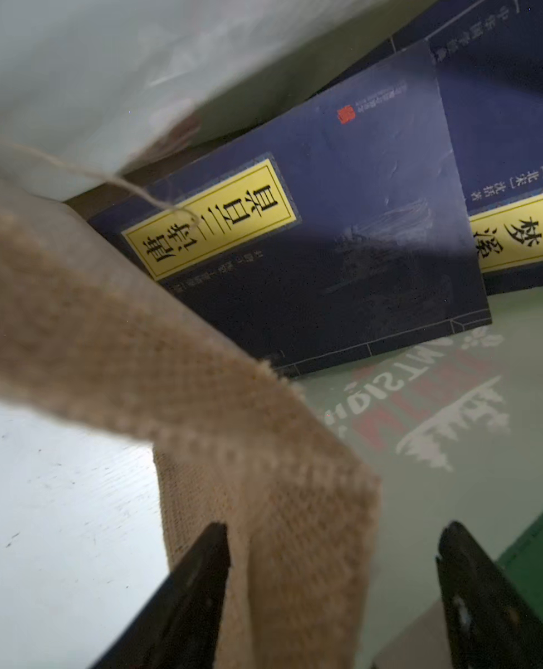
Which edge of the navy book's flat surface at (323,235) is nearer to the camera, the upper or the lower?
the upper edge

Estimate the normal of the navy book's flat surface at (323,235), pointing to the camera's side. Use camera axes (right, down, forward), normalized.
(-0.24, 0.55, -0.80)

